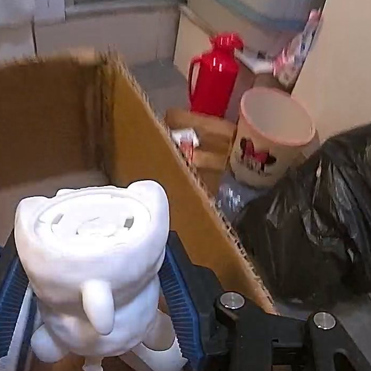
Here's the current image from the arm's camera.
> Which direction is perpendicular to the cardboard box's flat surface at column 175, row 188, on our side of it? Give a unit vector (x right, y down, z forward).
x=-0.86, y=0.24, z=-0.45
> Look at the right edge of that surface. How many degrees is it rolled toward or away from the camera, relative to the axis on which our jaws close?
73° toward
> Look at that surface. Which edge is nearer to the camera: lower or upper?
upper
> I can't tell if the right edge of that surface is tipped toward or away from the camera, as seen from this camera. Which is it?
toward
